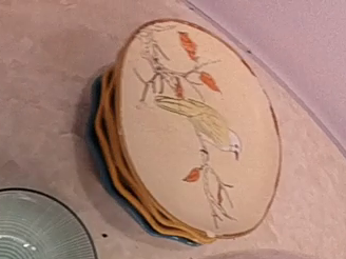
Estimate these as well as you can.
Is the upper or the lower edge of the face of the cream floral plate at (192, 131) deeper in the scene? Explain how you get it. Normal (right, down, forward): x=0.62, y=-0.27, z=-0.73
Result: the upper edge
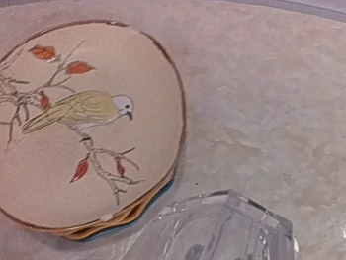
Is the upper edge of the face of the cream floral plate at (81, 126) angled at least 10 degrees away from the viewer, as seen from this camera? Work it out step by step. Normal (right, down, forward): x=0.12, y=-0.40, z=-0.91
Result: yes
